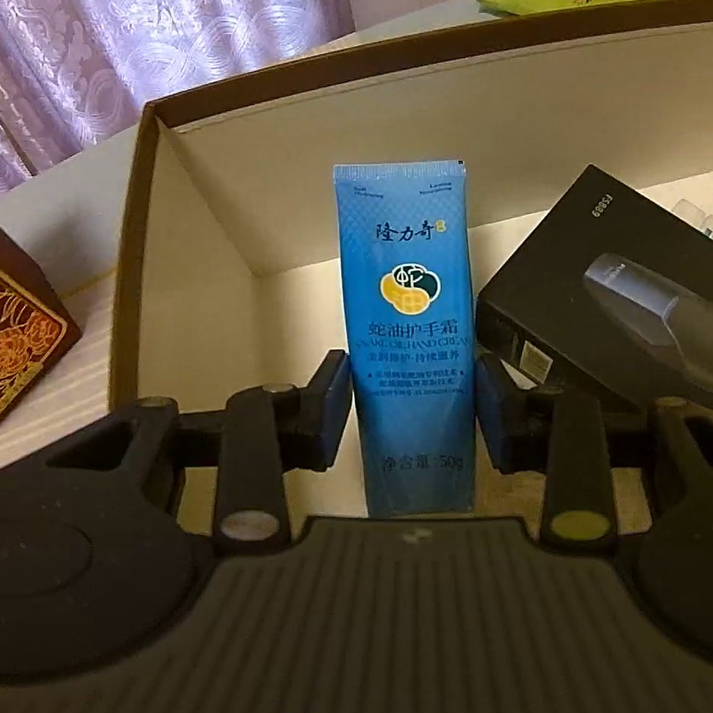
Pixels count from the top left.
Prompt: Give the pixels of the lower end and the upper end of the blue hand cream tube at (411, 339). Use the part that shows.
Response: (422, 515) and (400, 162)

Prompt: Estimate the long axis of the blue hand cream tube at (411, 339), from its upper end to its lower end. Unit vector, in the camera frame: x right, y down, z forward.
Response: x=0.05, y=1.00, z=-0.04

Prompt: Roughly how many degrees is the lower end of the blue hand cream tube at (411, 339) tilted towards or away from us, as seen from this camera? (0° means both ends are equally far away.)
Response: 4 degrees towards us

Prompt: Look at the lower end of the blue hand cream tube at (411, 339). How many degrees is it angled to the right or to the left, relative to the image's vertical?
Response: 4 degrees to the right

